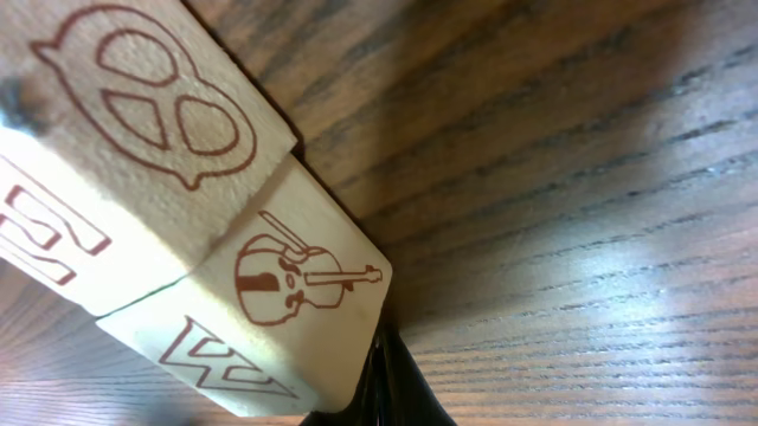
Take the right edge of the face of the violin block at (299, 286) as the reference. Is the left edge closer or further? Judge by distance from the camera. closer
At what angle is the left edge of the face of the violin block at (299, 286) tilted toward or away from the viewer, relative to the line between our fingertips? toward by 47 degrees
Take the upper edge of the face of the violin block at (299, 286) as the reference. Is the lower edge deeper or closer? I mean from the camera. closer
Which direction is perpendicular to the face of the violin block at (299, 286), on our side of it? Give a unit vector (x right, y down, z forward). [0.74, -0.29, -0.61]
